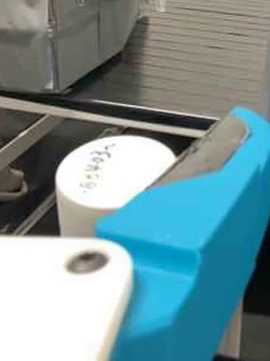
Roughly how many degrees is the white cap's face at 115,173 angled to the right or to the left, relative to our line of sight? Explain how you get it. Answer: Normal (right, down, forward): [-0.05, -0.77, -0.64]
Result: 6 degrees to the left.
